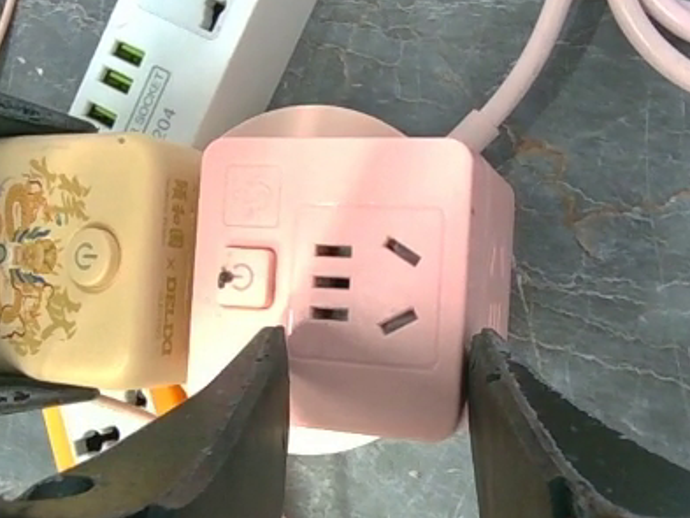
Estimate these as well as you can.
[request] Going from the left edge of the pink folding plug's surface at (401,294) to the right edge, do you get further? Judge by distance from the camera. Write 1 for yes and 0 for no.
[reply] 0
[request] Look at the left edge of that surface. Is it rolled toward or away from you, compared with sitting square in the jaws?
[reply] away
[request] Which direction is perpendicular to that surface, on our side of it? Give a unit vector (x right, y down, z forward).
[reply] [-0.33, -0.02, -0.94]
